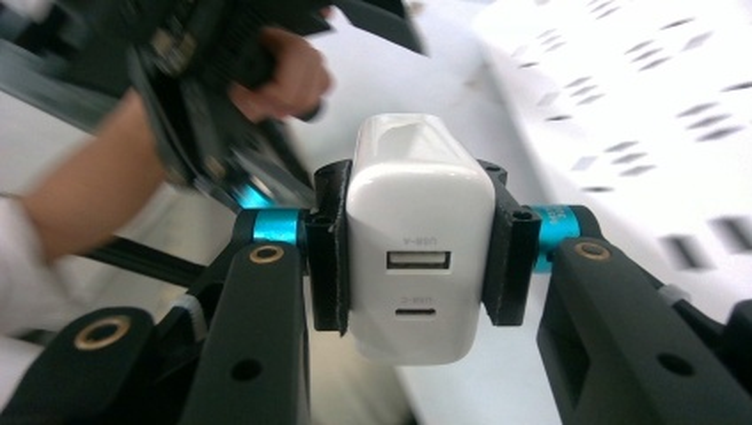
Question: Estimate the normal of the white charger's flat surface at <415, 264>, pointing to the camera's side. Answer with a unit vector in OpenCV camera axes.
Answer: [-0.02, 0.37, -0.93]

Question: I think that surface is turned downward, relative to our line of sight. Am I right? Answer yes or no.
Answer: Yes.

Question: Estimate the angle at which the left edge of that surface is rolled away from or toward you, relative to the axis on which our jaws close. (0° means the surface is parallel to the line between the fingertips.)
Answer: 2° away.

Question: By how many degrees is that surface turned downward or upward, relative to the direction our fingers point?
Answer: 4° down.

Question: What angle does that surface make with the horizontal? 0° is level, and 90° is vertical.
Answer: 61°.

